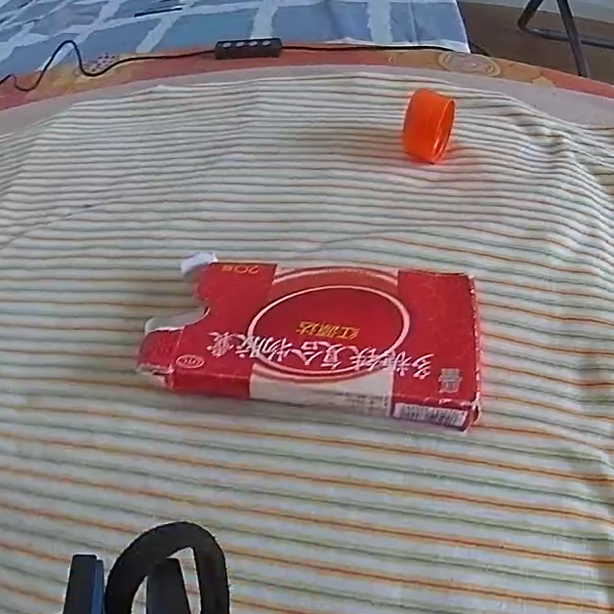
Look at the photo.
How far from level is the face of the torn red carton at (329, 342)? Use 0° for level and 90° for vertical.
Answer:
2°
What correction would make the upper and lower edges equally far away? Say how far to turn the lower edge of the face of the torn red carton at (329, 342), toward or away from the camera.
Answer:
turn it 40° away from the camera
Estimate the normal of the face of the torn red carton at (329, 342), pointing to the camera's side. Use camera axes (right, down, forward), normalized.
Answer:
(-0.04, -0.69, -0.72)
